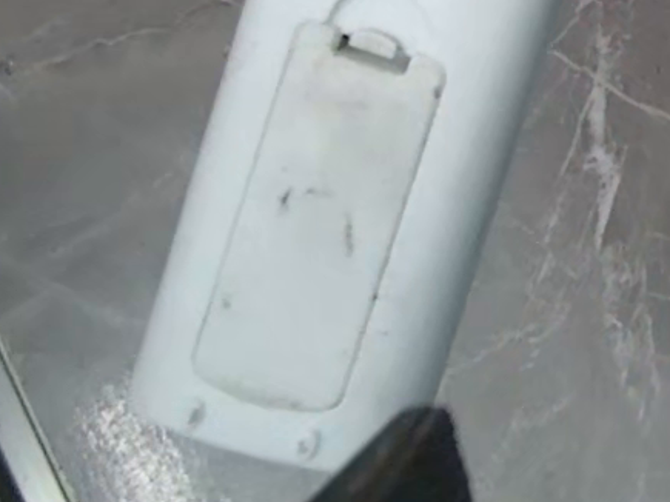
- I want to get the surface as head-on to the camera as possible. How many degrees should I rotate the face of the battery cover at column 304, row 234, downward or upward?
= Turn it 23° up
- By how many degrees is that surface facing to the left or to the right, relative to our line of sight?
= 25° left
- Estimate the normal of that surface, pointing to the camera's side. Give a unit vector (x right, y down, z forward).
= [-0.37, 0.37, -0.85]
